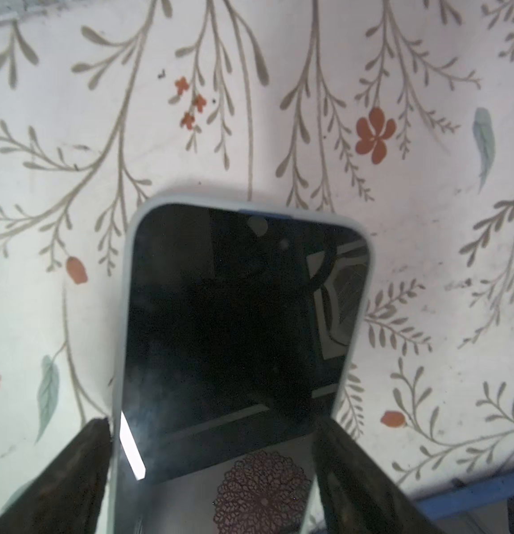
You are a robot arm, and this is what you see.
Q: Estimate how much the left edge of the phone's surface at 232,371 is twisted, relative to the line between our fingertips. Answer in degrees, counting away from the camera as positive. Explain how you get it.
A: Normal (right, down, forward): [0.31, 0.28, -0.91]
Line between the fingertips: [0.99, 0.00, 0.16]
Result: -9
